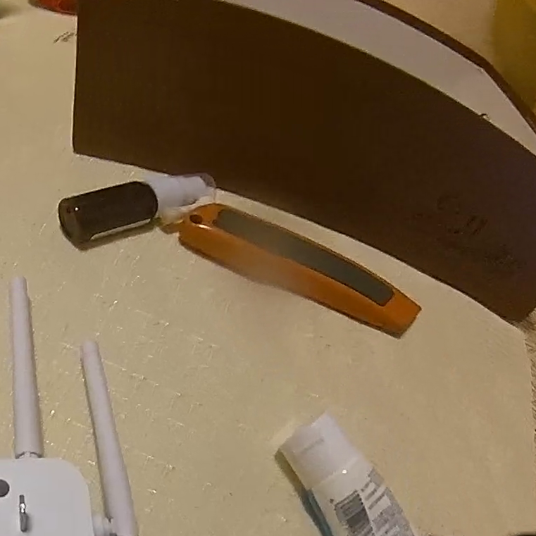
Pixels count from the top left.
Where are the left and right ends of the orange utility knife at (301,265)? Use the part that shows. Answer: (181,217) and (414,324)
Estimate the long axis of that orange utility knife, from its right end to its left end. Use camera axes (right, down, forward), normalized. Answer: [-0.91, -0.35, -0.21]
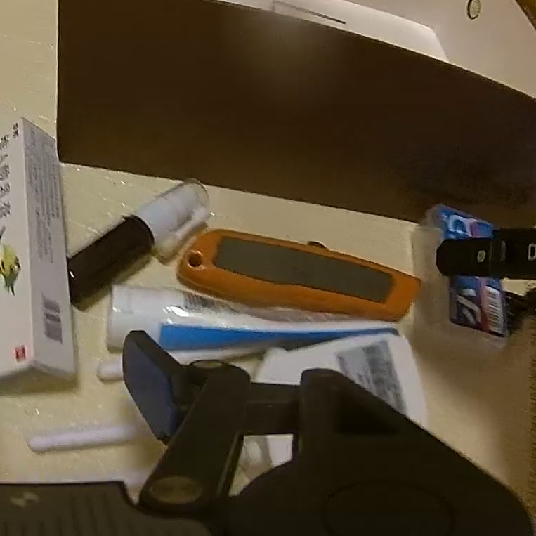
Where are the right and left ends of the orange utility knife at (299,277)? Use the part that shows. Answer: (417,300) and (180,254)
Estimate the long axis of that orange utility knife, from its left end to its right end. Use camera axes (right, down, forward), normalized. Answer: [0.92, 0.18, 0.34]
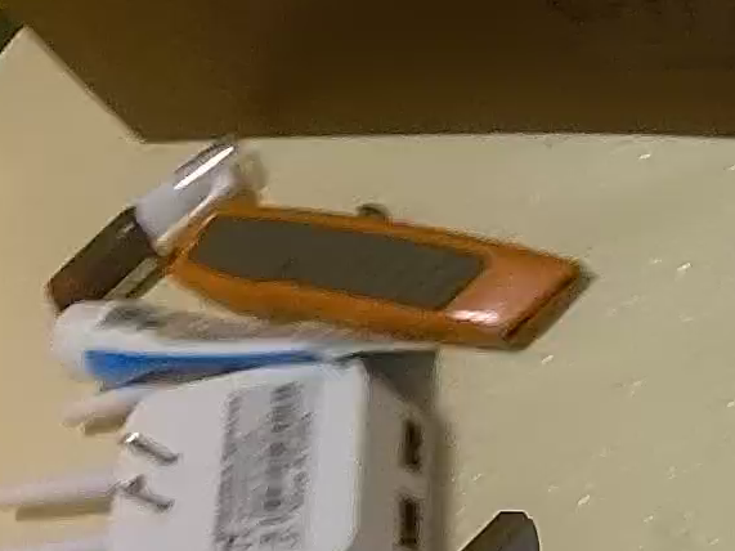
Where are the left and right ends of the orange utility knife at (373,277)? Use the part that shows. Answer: (170,244) and (578,310)
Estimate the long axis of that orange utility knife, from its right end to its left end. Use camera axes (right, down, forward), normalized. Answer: [-0.80, -0.13, 0.58]
